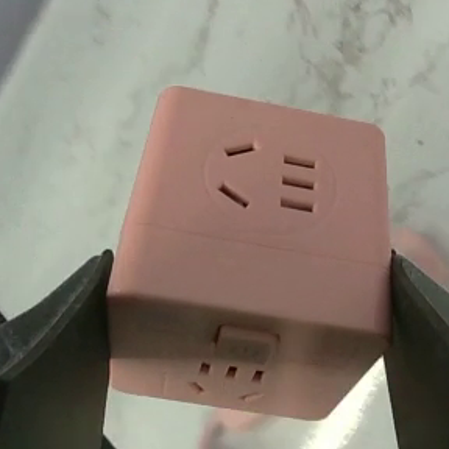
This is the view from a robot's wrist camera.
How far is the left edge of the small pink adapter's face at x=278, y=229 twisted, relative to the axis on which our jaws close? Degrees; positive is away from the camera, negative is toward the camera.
-10
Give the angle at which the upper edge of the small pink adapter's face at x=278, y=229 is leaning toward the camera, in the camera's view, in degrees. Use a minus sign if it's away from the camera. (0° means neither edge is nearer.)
-27
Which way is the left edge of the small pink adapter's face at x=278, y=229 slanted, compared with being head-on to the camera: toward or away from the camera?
toward
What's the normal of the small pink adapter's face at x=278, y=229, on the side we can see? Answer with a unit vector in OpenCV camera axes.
(0.12, -0.45, -0.89)
